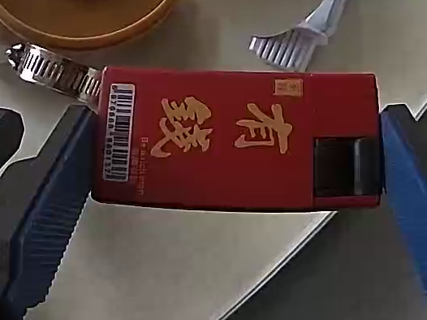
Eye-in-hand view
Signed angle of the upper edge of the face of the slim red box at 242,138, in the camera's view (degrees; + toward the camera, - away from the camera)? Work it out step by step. Normal (right, down, forward): x=-0.05, y=-0.16, z=-0.99
Result: -11
